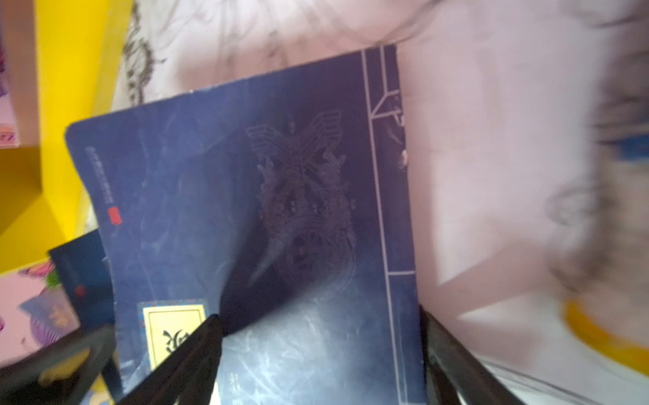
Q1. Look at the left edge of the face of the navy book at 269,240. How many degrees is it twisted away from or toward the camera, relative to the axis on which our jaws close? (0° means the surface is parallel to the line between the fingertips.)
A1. 12 deg away

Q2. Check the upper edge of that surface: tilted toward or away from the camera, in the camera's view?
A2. Toward

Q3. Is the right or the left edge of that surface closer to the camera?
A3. Right

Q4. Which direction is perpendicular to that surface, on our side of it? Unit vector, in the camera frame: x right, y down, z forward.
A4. (-0.17, 0.18, -0.97)

